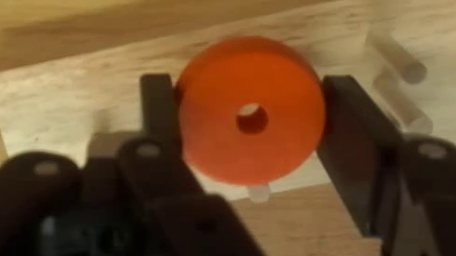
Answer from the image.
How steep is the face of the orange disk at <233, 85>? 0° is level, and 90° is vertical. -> 9 degrees
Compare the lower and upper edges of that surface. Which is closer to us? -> upper
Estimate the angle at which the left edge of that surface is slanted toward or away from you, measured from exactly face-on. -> 10 degrees toward
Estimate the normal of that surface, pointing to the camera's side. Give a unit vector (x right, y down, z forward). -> (0.16, 0.28, -0.95)
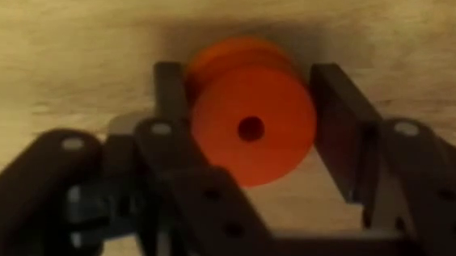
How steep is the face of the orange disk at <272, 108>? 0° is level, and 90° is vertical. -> 4 degrees
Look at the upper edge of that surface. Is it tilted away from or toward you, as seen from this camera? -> toward
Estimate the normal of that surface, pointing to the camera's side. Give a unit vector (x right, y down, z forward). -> (0.11, 0.43, -0.90)
